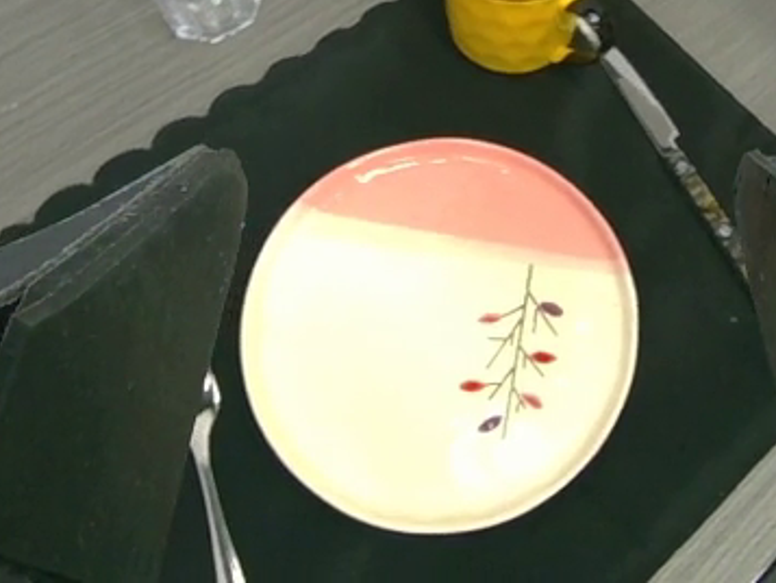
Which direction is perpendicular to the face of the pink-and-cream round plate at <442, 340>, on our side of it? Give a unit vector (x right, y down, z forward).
(-0.09, -0.32, -0.94)
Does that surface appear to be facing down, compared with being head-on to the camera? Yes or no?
no
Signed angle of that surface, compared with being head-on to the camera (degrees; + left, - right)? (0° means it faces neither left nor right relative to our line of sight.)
2
